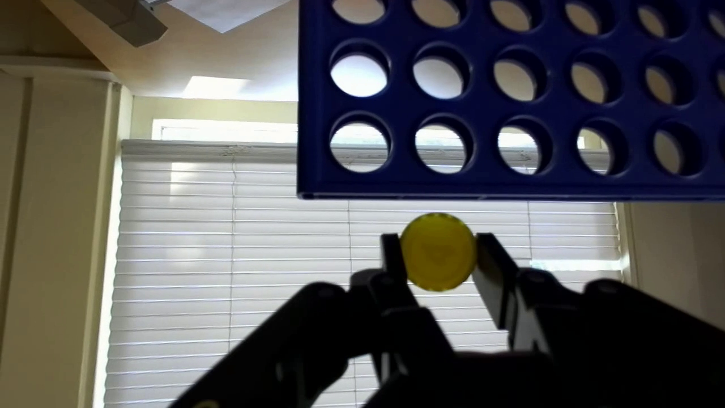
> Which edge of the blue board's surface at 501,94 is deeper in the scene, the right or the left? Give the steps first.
Normal (right, down, forward): [0.12, -0.14, -0.98]
Result: the right edge
